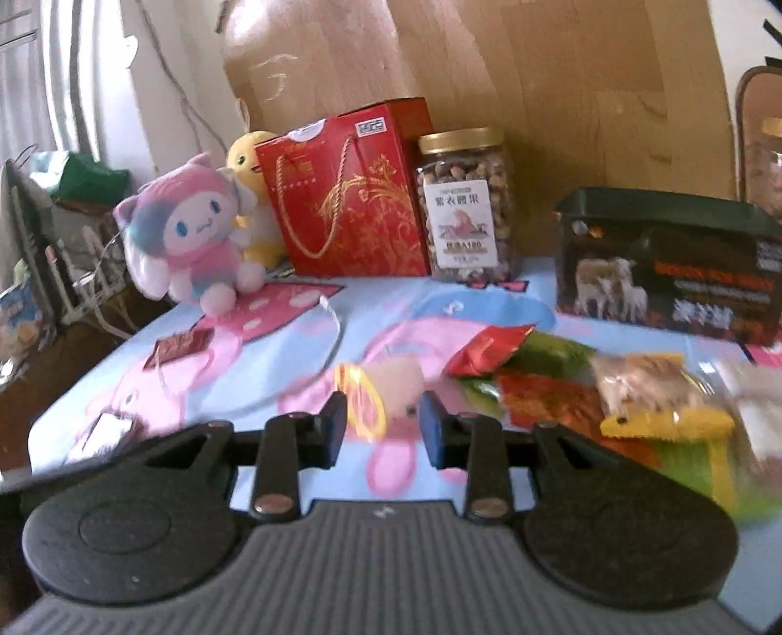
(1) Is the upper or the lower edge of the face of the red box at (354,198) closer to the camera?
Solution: Upper.
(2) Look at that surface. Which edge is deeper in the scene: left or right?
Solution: Left.
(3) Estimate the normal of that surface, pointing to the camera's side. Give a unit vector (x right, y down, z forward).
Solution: [-0.44, 0.53, -0.72]
